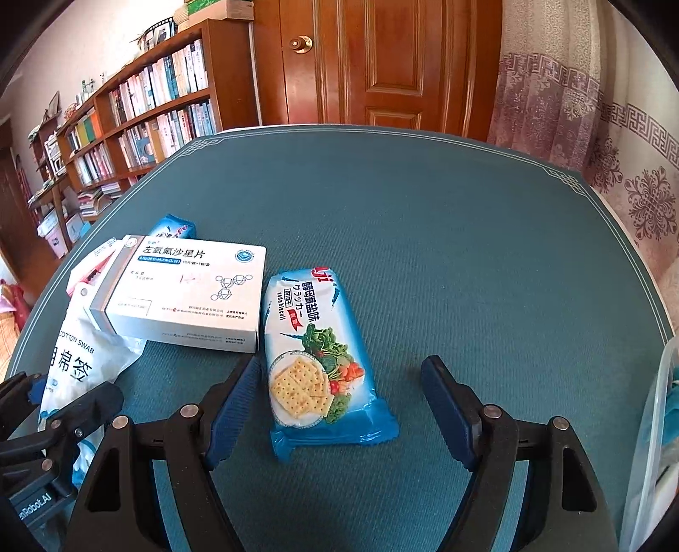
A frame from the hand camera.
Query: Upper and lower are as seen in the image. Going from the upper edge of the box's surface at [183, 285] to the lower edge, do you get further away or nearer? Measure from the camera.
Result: nearer
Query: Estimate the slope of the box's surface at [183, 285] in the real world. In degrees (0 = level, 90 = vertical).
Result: 19°
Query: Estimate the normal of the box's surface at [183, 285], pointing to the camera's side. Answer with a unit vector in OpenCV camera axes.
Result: x=0.29, y=-0.66, z=-0.69
